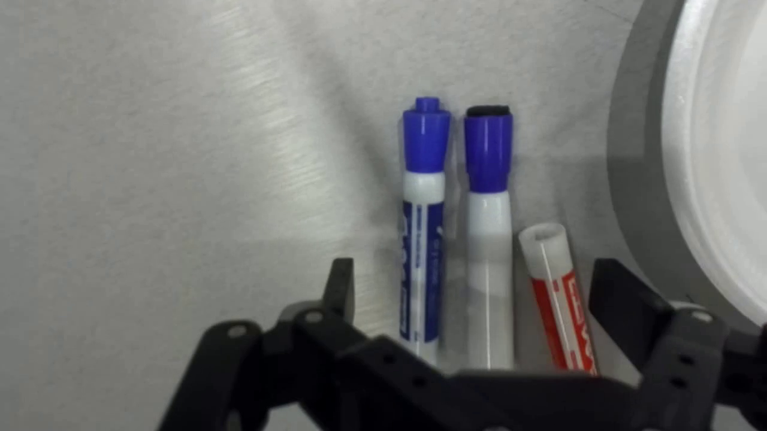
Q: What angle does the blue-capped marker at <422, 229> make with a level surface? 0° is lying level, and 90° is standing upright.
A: 1°.
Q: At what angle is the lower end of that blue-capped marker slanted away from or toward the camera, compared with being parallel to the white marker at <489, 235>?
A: 4° toward.
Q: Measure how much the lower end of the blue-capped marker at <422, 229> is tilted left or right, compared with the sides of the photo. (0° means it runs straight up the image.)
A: 2° left.
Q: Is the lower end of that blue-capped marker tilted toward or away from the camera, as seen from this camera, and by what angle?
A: 21° away.
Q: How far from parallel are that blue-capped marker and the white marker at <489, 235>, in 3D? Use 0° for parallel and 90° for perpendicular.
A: 7°.
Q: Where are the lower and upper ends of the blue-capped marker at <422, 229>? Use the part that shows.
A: <418, 363> and <425, 97>
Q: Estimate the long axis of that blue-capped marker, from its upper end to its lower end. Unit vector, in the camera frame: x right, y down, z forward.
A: (0.00, 0.95, 0.30)
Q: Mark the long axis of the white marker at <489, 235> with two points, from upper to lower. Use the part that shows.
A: <488, 106> and <489, 369>
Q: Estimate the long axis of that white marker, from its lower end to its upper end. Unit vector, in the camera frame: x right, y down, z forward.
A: (-0.09, -0.93, -0.36)
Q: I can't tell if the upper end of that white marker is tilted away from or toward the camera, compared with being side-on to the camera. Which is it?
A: Toward.
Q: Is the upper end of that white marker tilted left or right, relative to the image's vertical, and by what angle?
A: 0°.
